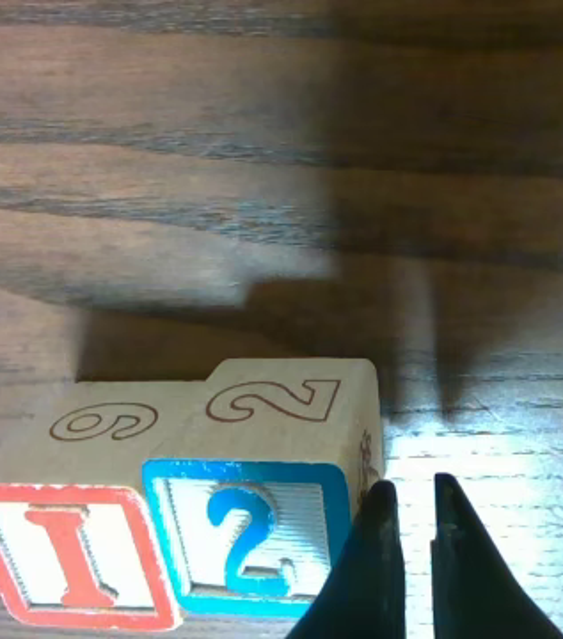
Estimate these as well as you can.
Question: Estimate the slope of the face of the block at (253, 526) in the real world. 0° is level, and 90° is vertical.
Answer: 2 deg

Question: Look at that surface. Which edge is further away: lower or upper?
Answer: Lower

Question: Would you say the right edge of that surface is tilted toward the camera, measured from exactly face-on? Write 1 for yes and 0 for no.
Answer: 1

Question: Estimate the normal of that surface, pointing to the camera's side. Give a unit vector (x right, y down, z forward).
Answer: x=-0.29, y=0.37, z=-0.88

